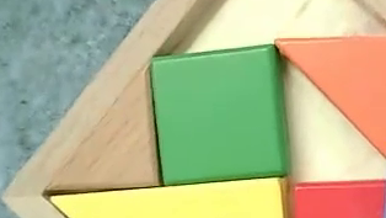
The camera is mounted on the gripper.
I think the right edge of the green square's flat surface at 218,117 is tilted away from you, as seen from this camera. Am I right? no
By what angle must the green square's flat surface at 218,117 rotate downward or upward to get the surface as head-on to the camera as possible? turn it 4 degrees down
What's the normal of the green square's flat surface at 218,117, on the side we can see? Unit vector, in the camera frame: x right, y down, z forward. [-0.39, -0.07, -0.92]
